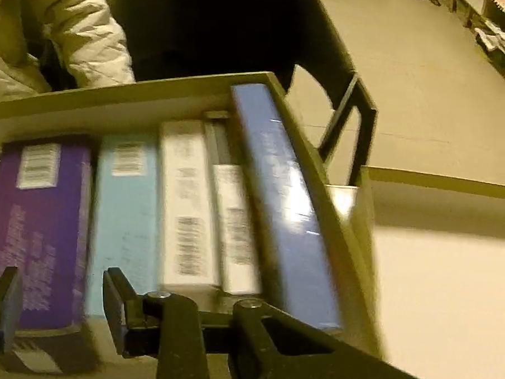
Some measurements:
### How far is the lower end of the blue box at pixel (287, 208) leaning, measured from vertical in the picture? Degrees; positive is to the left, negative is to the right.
-15

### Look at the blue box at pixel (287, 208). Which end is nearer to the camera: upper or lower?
Lower

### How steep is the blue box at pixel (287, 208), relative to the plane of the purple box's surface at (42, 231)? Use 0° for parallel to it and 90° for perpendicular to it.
1 deg

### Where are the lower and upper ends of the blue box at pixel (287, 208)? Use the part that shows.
(315, 338) and (245, 81)

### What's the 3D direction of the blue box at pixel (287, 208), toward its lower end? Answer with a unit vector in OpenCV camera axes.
(0.19, 0.76, -0.63)

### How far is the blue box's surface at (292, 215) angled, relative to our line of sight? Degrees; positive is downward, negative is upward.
-38

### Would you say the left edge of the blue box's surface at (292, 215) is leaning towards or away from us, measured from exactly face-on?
Towards

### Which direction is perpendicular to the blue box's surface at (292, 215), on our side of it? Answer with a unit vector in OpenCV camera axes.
(0.09, -0.65, -0.75)

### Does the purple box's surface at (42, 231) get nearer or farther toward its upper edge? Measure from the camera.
Farther

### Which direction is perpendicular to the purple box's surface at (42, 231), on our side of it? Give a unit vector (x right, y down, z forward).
(0.14, -0.65, -0.75)

